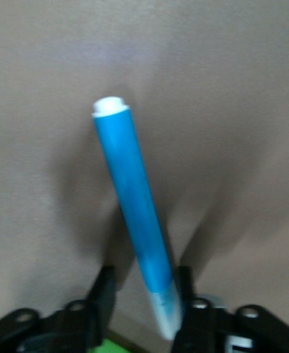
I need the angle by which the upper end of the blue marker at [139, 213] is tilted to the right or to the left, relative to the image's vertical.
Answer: 16 degrees left
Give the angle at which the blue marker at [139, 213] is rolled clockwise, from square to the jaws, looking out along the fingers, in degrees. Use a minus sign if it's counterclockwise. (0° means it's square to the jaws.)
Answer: -12
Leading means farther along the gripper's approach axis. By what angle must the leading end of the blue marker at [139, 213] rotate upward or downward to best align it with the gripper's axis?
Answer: turn it 75 degrees up
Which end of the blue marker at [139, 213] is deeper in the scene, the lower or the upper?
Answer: lower
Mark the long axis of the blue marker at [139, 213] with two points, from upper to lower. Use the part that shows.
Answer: [106, 97] and [175, 338]
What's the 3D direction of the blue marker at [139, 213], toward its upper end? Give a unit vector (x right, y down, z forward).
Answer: [-0.24, -0.91, -0.35]
